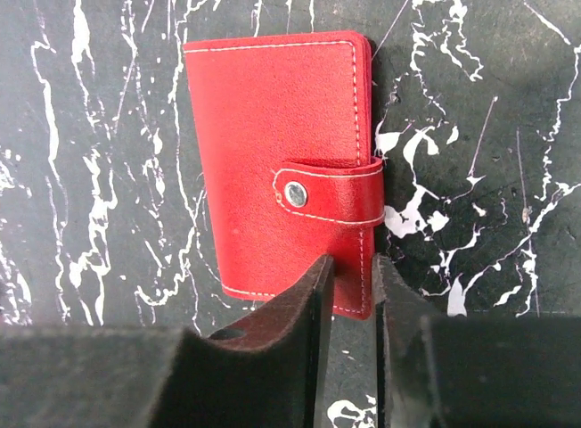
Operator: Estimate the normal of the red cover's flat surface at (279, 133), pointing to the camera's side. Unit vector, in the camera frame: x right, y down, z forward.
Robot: x=-0.51, y=0.31, z=-0.81
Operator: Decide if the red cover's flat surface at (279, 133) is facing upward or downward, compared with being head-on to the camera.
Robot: Down
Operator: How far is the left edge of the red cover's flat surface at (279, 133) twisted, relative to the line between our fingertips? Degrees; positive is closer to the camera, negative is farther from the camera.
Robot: -20
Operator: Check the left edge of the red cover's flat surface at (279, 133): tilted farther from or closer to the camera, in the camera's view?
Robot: Farther
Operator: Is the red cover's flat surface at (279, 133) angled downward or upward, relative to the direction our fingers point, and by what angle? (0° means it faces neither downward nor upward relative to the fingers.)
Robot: 30° up
